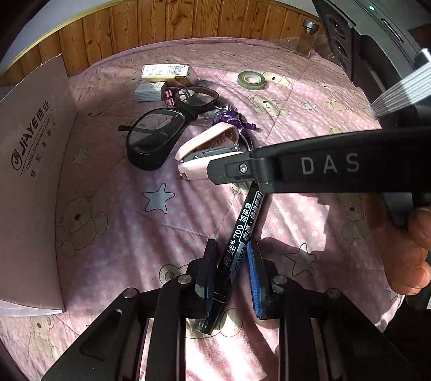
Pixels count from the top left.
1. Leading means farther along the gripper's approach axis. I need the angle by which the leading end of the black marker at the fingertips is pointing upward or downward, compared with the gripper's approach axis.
Upward by 42°.
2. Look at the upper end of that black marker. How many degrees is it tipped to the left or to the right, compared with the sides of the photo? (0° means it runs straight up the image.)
To the right by 19°.
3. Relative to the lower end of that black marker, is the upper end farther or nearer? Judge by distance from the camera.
Farther.
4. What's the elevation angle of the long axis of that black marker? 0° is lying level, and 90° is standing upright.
1°.
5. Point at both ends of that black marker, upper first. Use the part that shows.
(258,183) and (205,333)
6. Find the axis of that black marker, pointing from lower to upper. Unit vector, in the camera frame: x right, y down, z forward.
[0.36, -0.77, 0.52]
